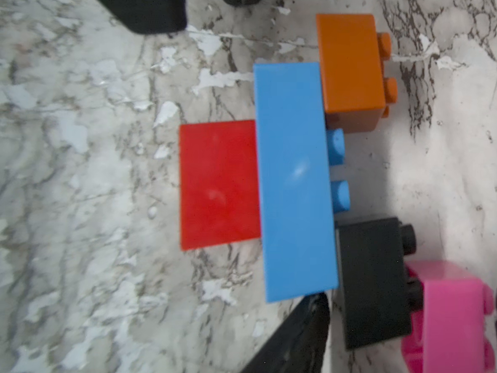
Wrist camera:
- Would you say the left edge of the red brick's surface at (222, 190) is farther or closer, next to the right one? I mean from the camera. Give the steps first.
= Normal (right, down, forward): x=-0.28, y=-0.03, z=-0.96
Result: Farther
